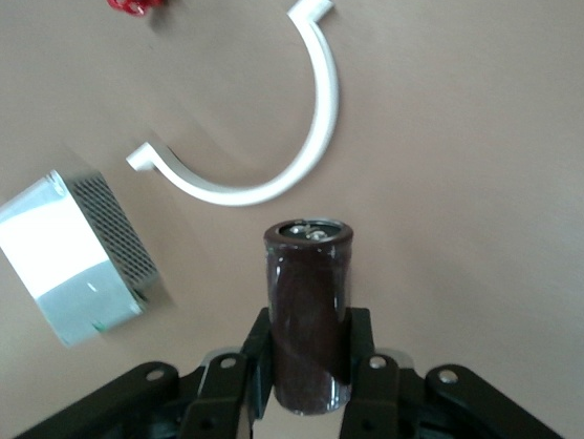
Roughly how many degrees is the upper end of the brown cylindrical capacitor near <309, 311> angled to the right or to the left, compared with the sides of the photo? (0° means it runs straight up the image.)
left by 2°
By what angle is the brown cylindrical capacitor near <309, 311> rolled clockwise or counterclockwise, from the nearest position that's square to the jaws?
0°
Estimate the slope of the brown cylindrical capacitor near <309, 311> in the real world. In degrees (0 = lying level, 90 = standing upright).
7°
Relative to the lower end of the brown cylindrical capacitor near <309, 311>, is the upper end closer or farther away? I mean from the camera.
closer
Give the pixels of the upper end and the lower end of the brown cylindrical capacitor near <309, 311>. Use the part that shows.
<307, 219> and <312, 414>
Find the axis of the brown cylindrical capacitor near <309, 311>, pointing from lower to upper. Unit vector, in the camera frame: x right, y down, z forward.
(-0.03, -0.98, -0.17)
